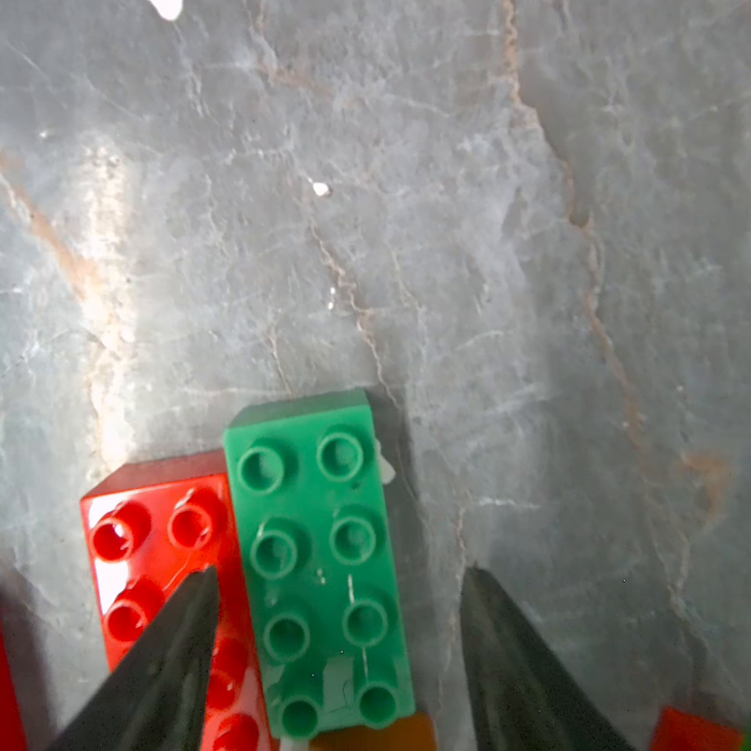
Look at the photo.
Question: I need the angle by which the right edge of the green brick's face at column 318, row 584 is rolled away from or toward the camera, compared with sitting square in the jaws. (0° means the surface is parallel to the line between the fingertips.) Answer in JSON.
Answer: {"direction": "away", "degrees": 4}

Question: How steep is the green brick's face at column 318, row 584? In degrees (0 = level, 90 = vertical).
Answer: 3 degrees

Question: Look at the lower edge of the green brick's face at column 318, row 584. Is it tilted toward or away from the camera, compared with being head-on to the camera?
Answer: away

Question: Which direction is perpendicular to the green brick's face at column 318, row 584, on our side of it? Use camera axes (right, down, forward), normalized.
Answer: [0.13, 0.14, -0.98]

